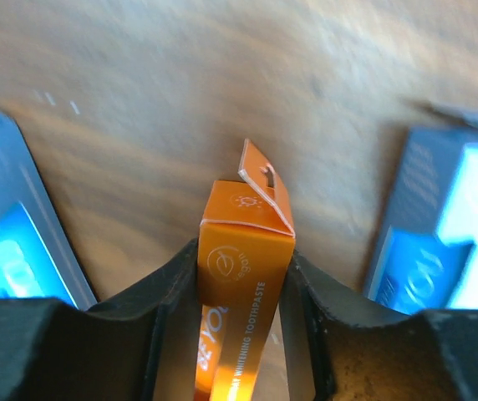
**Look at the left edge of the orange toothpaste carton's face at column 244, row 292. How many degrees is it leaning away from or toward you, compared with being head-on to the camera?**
1 degree away from me

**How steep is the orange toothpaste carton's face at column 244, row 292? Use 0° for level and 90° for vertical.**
3 degrees

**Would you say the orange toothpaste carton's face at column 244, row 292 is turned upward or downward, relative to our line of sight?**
downward

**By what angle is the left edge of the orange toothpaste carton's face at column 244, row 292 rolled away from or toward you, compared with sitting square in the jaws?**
1 degree away from me

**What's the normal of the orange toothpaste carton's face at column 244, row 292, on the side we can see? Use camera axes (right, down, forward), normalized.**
(-0.03, 0.44, -0.90)

